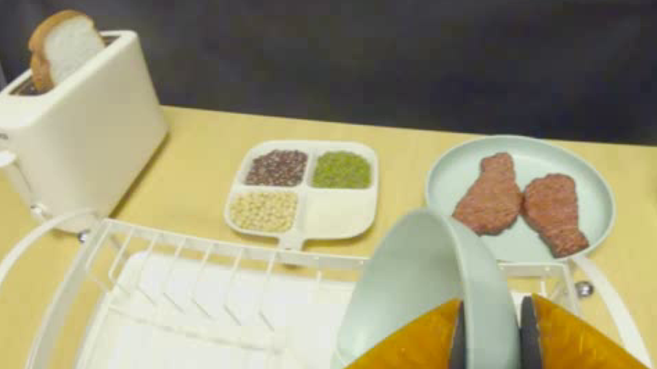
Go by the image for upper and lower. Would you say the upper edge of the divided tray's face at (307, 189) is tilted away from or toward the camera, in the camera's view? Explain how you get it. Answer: Normal (right, down, forward): (-0.09, -0.74, -0.67)
Result: away from the camera
